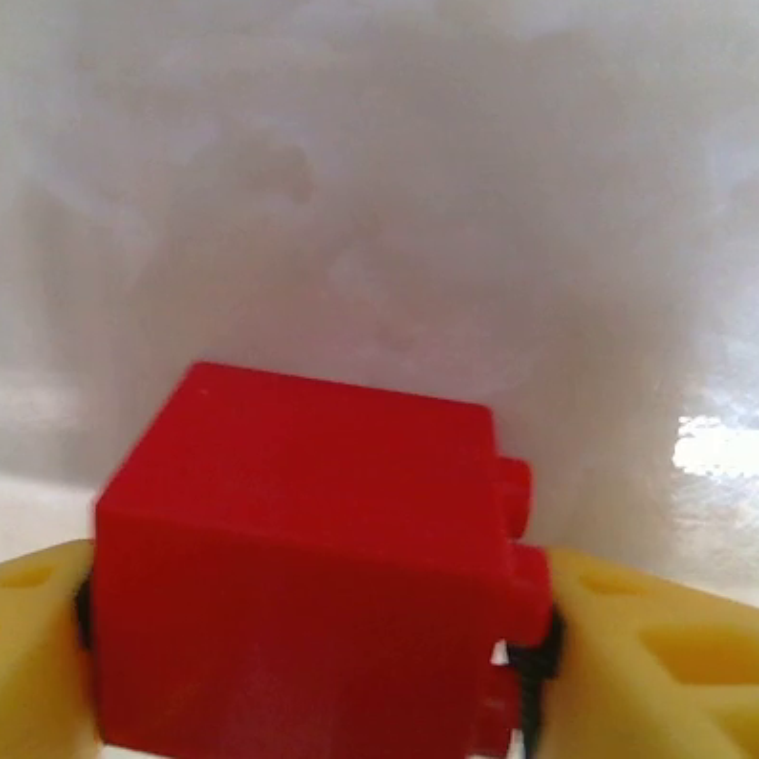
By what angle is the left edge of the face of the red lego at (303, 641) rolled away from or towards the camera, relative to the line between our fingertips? Away by 7°.
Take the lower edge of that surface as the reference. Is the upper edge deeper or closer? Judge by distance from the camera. Closer.
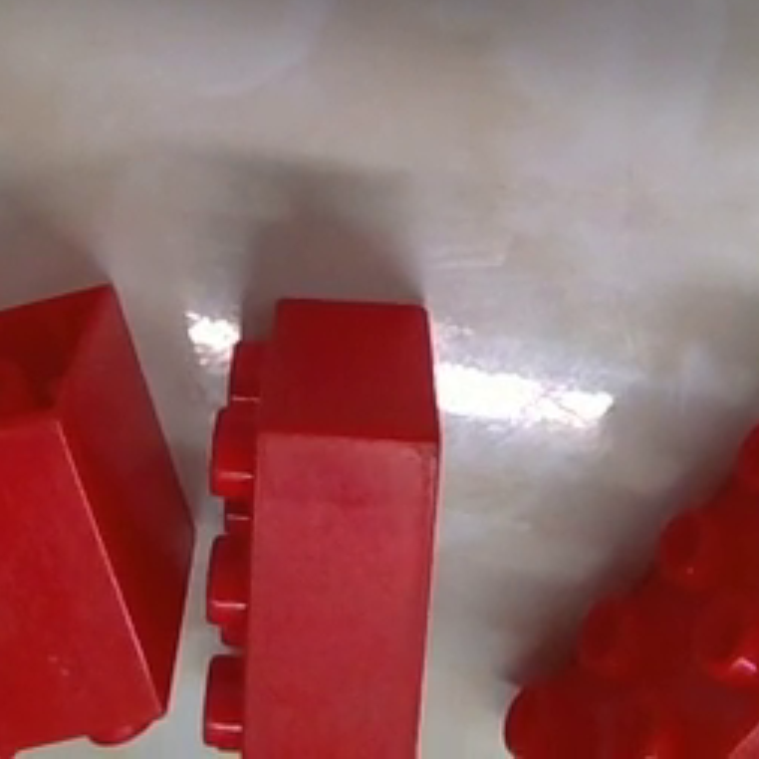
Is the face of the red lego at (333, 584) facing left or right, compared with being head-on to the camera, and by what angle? 0°.
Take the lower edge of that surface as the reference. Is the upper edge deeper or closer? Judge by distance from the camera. Closer.
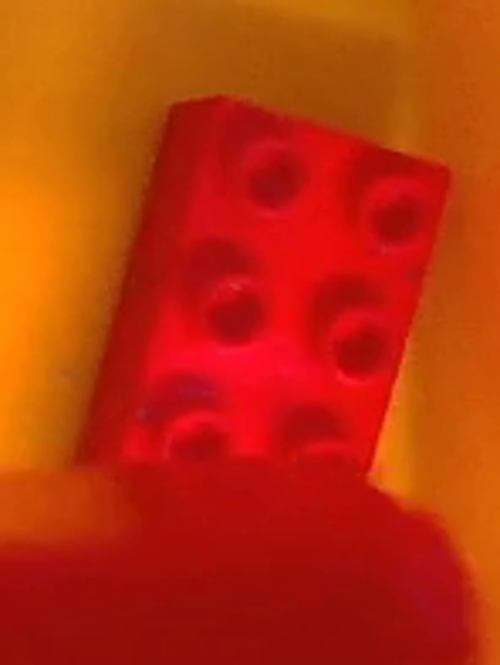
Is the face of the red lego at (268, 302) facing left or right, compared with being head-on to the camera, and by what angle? Right by 18°.
